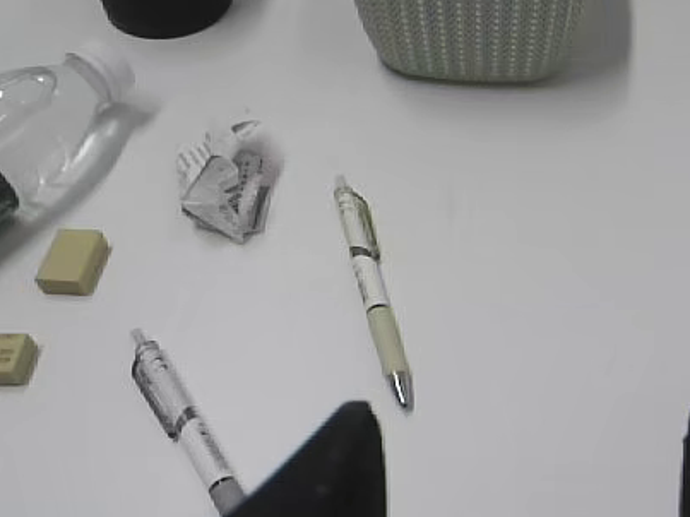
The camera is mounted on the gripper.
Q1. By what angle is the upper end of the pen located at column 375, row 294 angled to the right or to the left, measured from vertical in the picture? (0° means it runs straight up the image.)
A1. 15° left

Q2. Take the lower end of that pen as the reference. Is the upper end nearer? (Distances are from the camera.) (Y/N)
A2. N

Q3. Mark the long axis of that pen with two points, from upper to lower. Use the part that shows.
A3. column 344, row 175 and column 406, row 411

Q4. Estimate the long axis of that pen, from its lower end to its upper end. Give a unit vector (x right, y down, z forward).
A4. [-0.17, -0.75, 0.64]

